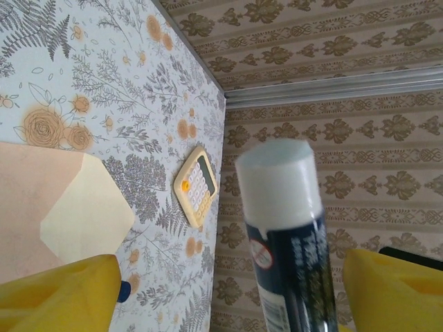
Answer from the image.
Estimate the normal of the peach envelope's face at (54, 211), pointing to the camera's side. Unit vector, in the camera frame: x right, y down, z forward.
(0.93, -0.02, -0.36)
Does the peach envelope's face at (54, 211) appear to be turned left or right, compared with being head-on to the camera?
Right
